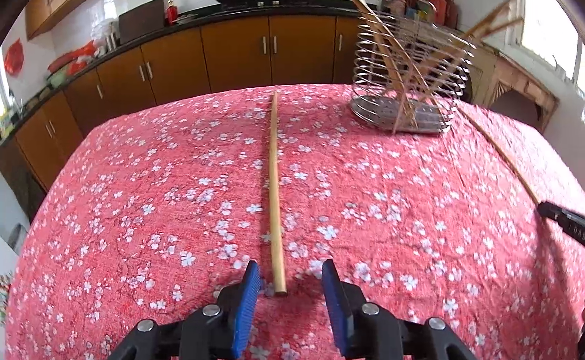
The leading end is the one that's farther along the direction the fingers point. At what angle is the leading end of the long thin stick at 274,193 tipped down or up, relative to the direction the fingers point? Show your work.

Ends: upper 273,91; lower 278,296
Axis, lower to upper (right, down, forward): [-0.07, -0.69, 0.72]
Fingers: [-0.01, -0.13, 0.99]
Result: 36° up

